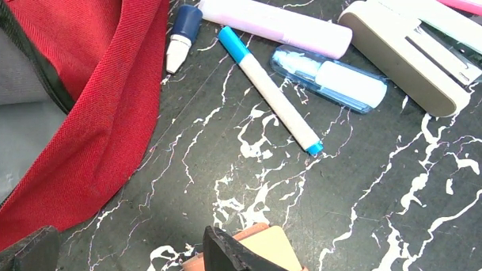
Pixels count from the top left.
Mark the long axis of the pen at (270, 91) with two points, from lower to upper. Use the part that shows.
(318, 152) and (221, 29)
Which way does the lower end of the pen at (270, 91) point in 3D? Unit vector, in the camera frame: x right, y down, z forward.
[0.59, 0.79, -0.14]
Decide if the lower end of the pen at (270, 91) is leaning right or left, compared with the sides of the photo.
Right.
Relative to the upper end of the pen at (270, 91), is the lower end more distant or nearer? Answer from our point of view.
Nearer.
